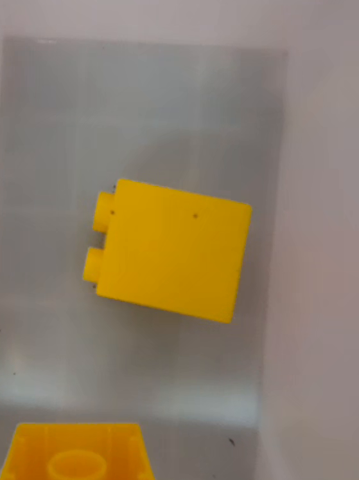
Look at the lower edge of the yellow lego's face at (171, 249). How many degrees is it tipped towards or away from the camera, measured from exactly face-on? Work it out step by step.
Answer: Normal (right, down, forward): (0.19, -0.03, -0.98)
Result: 0 deg
